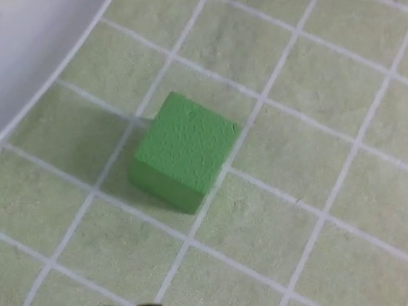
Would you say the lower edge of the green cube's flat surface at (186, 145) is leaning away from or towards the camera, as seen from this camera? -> Towards the camera
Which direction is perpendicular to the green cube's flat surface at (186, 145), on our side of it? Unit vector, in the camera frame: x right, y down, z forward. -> x=0.18, y=-0.35, z=-0.92
